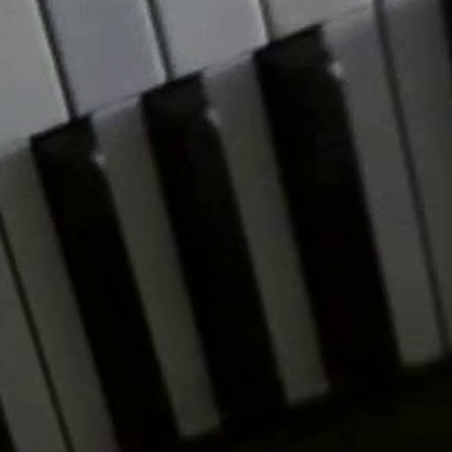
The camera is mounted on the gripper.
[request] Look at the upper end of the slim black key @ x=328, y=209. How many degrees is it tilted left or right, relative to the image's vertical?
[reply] Left by 11 degrees.
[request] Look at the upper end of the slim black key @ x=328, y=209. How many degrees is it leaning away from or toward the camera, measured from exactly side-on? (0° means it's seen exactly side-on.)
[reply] Toward the camera by 22 degrees.
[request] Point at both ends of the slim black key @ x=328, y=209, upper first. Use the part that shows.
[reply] x=293, y=34 and x=364, y=386
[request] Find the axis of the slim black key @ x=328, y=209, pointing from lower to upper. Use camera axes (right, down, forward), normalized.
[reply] (-0.20, -0.91, -0.36)
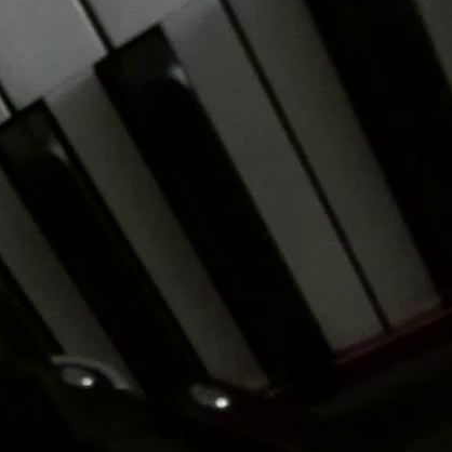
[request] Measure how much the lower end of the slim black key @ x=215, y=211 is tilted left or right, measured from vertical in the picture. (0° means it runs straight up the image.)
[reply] Right by 28 degrees.
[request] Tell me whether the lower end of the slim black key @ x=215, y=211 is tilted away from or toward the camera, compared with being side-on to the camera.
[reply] Away from the camera.
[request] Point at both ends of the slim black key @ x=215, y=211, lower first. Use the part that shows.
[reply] x=310, y=391 and x=126, y=44
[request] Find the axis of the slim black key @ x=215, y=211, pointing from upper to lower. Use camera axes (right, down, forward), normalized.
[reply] (0.35, 0.75, 0.56)
